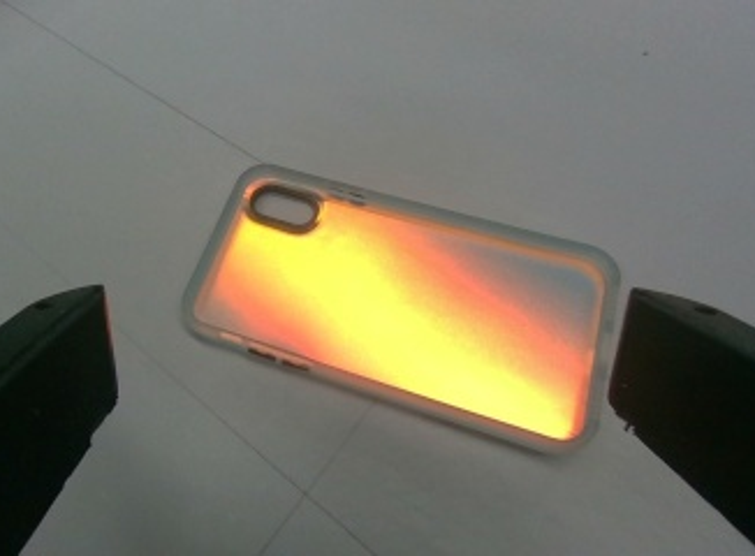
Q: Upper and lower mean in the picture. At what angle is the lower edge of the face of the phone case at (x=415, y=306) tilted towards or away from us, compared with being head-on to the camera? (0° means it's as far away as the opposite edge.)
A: Towards by 20°.
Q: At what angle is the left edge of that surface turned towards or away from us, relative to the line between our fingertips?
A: Away by 7°.
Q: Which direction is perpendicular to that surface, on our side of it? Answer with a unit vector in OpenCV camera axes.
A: (0.00, -0.40, -0.92)
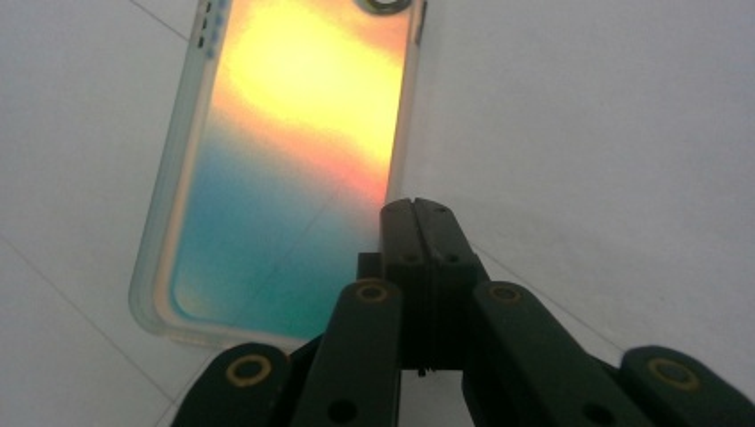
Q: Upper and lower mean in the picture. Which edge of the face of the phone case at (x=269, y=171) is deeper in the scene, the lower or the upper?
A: Upper.
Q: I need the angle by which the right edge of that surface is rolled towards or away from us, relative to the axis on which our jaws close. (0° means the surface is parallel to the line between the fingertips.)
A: Towards by 7°.
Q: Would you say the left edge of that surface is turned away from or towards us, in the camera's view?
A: Away.
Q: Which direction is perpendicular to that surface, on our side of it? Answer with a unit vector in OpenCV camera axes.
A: (-0.11, -0.14, -0.98)
